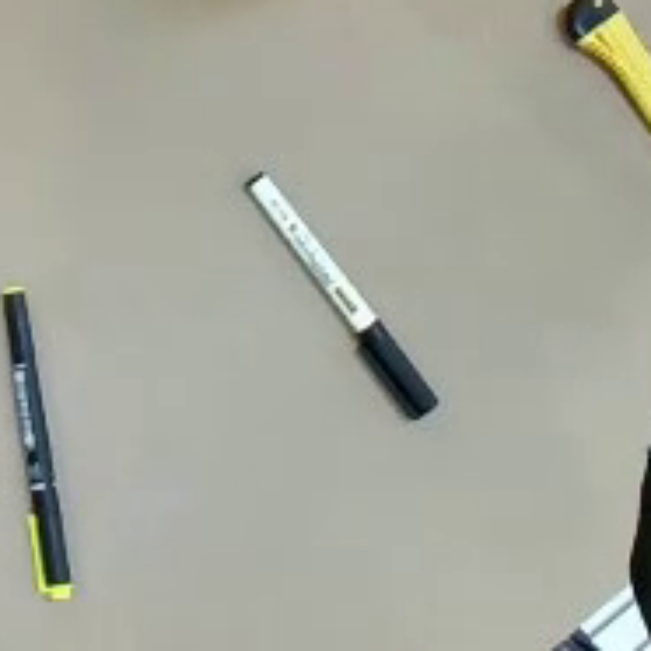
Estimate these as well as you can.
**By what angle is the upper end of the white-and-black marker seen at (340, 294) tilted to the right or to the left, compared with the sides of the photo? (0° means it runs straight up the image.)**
36° left.

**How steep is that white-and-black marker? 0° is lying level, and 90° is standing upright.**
1°.

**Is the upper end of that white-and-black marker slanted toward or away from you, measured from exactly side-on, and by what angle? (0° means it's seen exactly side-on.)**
4° toward.

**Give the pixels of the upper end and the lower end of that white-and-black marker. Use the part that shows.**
(253, 176) and (427, 413)

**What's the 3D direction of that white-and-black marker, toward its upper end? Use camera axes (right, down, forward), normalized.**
[-0.59, -0.81, -0.08]

